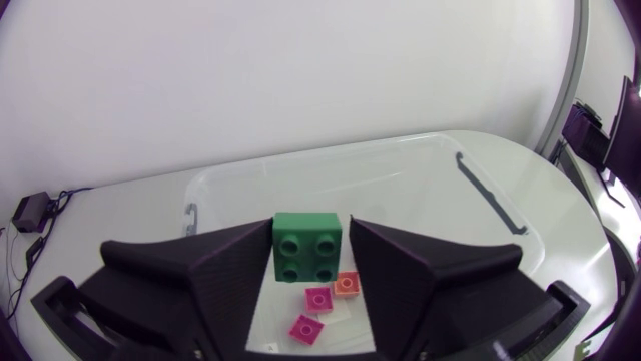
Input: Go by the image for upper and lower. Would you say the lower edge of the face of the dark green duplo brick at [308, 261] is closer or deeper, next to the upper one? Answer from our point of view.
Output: Deeper
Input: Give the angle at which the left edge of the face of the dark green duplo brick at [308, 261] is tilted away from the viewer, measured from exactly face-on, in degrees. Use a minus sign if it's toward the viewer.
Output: 0
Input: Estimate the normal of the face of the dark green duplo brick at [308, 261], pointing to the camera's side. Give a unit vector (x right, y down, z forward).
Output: x=0.05, y=0.26, z=-0.96
